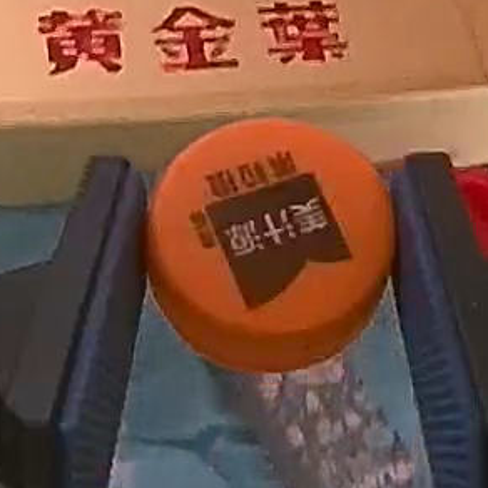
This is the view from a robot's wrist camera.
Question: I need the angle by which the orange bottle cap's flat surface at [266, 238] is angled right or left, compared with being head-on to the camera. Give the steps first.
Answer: Normal (right, down, forward): x=0.02, y=-0.39, z=-0.92
Result: right by 2°

